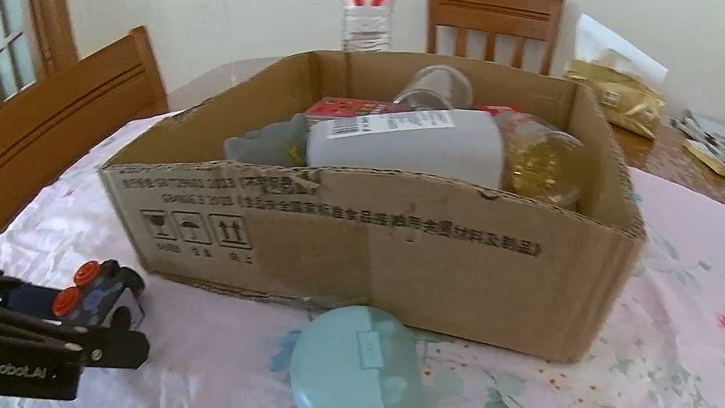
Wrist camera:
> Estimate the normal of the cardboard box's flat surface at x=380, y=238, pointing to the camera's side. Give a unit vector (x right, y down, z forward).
(-0.34, 0.51, -0.79)
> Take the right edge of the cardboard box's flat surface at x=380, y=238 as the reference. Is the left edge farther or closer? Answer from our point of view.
farther
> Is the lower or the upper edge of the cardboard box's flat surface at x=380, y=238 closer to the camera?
upper
